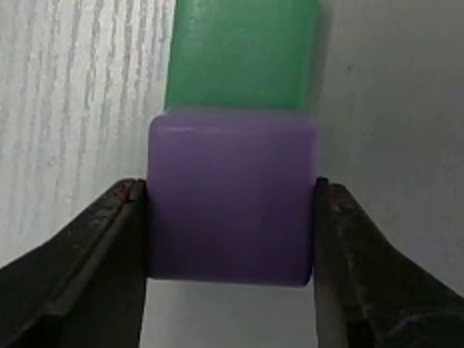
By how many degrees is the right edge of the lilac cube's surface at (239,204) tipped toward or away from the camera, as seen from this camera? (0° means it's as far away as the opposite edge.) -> toward the camera by 3°
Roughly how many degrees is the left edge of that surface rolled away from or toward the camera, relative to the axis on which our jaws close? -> away from the camera by 1°
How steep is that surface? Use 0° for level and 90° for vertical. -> 4°
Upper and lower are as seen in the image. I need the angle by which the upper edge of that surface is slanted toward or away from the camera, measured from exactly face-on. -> toward the camera by 12°
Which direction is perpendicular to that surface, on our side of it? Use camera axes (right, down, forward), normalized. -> [-0.06, 0.16, -0.98]
